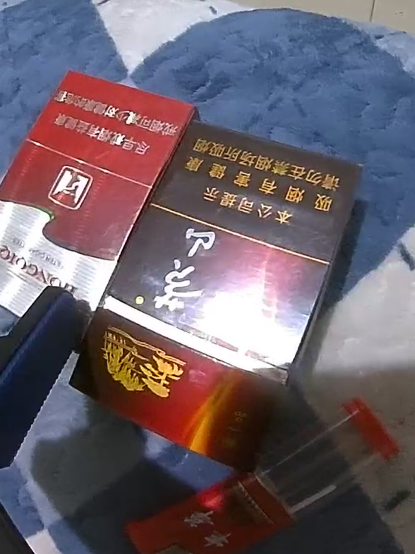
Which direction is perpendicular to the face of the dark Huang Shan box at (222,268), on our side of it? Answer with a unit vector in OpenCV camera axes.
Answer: (-0.20, -0.19, -0.96)
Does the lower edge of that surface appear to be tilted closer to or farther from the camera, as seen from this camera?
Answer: closer
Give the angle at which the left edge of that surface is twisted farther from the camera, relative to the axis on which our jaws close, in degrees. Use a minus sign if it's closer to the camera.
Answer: 6
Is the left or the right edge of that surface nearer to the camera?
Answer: right
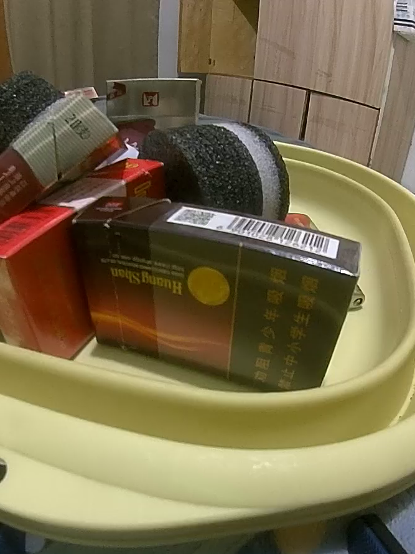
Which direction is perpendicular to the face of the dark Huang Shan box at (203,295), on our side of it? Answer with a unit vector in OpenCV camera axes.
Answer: (-0.34, 0.44, -0.83)
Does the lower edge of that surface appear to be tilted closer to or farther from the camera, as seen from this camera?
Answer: farther
